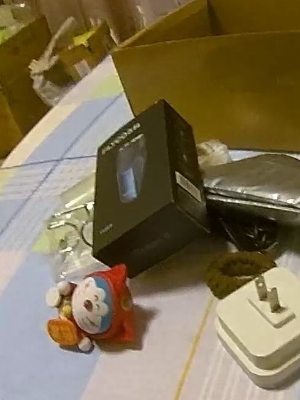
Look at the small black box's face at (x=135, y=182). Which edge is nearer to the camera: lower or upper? The lower edge.
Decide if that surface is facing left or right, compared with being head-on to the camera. Left.
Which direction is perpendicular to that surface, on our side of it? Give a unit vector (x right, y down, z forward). (-0.65, -0.50, -0.57)
